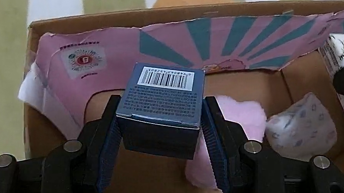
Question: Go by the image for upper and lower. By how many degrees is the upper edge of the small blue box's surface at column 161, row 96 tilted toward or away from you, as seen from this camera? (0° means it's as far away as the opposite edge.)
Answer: 37° away

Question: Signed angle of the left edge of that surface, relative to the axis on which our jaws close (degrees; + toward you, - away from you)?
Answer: 0

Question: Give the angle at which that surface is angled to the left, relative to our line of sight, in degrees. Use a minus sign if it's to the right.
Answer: -1

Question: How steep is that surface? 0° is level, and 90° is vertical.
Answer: 19°

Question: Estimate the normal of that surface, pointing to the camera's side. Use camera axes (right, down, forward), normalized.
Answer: x=0.04, y=-0.60, z=-0.80

